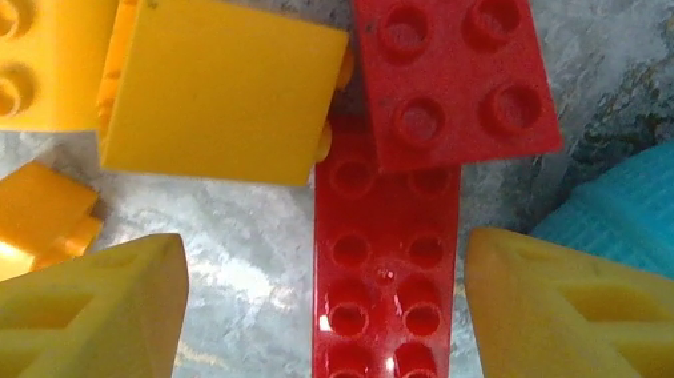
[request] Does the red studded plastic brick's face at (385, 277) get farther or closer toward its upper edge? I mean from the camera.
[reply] closer
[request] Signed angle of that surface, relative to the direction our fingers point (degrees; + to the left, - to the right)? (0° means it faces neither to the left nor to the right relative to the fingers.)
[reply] 0
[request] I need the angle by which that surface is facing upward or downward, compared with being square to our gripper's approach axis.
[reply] 15 deg up
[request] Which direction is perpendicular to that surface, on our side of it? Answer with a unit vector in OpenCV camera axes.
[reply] (0.03, 0.42, -0.91)
